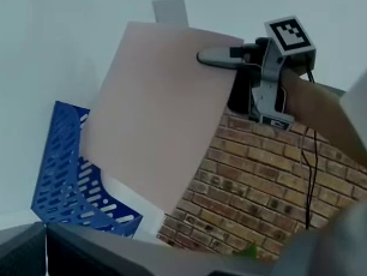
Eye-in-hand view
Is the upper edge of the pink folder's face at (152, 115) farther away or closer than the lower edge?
Farther away
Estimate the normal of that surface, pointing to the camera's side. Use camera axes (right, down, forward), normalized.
x=-0.06, y=-0.13, z=-0.99
